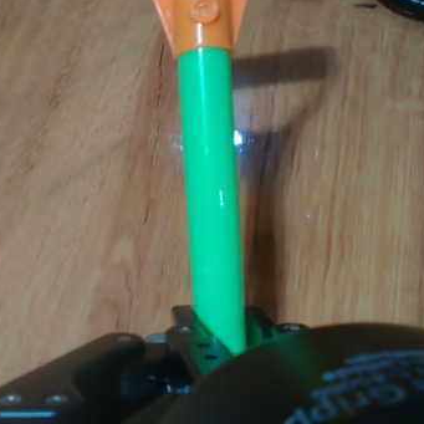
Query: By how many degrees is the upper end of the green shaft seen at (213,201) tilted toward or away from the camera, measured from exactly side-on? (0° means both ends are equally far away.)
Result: 2 degrees away from the camera
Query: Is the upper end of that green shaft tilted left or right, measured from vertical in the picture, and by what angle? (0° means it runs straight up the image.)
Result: 5 degrees left
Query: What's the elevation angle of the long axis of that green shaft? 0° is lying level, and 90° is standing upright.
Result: 25 degrees
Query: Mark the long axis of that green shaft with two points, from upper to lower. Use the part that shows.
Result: (201,48) and (225,354)
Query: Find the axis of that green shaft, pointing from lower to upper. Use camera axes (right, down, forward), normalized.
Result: [-0.08, -1.00, 0.02]
